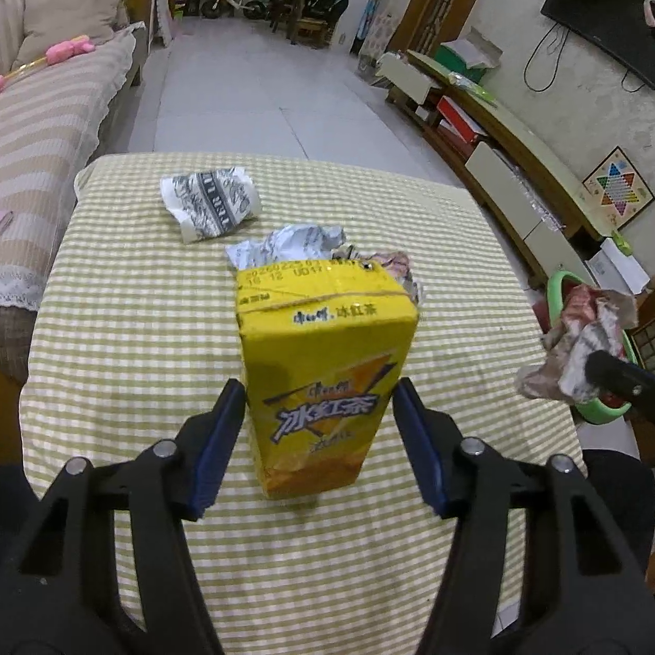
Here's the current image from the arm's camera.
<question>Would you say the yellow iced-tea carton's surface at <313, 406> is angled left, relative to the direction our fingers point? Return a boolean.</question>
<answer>False</answer>
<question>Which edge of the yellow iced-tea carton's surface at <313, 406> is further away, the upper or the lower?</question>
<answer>Lower.</answer>
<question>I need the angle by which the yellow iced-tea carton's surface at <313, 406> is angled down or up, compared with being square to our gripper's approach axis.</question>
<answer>Down by 22 degrees.</answer>
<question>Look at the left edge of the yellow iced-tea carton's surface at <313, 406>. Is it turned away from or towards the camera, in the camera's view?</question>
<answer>Towards.</answer>
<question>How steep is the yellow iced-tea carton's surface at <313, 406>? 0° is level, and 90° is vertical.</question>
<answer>67 degrees.</answer>
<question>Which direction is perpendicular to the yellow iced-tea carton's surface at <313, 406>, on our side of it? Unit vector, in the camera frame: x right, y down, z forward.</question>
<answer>[0.23, 0.64, -0.73]</answer>
